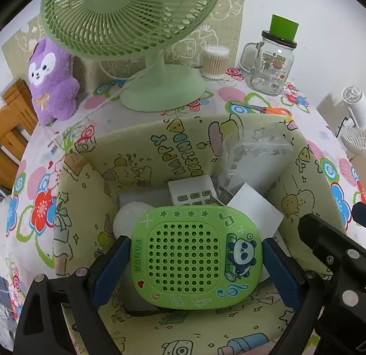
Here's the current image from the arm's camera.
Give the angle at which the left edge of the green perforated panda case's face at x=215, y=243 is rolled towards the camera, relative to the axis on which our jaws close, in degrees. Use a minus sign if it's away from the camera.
-2
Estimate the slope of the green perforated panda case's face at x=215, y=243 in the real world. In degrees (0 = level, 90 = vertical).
4 degrees
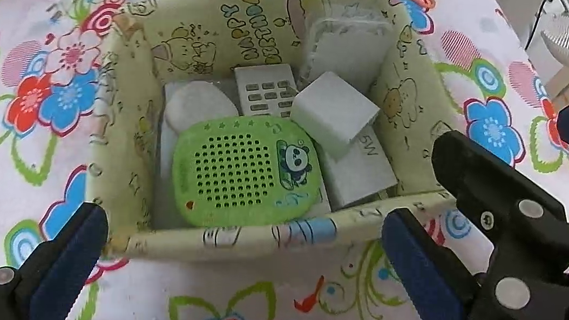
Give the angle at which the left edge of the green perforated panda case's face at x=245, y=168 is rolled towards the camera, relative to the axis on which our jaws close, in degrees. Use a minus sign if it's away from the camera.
3
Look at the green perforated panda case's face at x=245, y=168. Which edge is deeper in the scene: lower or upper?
upper
